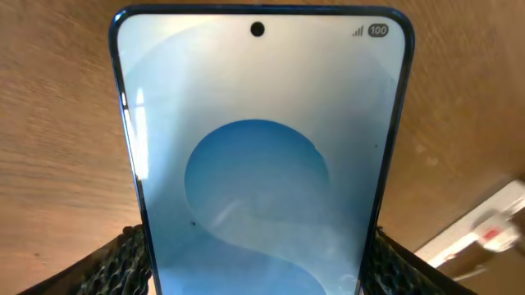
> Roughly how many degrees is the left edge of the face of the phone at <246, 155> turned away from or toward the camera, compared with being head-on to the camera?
5° away
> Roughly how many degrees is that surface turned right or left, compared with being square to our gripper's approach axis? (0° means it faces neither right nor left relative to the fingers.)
1° left
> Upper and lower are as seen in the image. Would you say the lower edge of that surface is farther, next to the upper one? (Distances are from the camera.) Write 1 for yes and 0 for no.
1
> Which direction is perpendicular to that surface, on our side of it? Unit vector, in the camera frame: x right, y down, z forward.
[-0.03, 0.36, -0.93]
